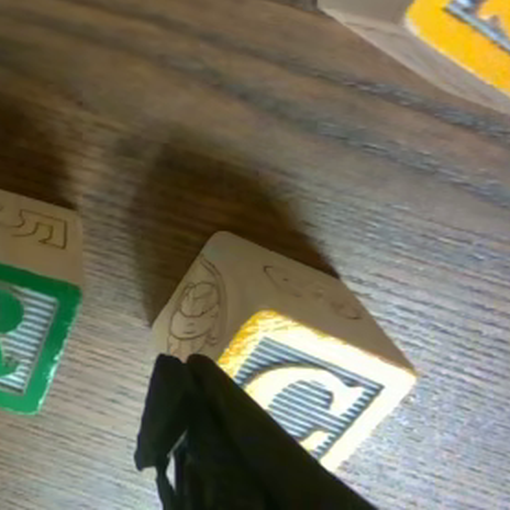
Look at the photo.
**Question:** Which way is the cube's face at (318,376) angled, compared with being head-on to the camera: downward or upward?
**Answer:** down

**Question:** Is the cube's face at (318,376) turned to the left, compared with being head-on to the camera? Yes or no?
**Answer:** no

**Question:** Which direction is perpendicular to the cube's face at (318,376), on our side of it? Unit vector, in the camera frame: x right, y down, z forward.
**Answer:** x=0.20, y=0.48, z=-0.86

